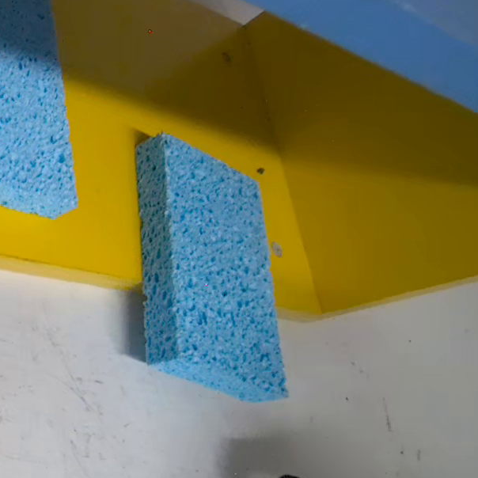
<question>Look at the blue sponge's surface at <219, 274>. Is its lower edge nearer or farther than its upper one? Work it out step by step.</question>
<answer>Normal (right, down, forward): x=0.83, y=-0.34, z=-0.44
Result: Nearer</answer>
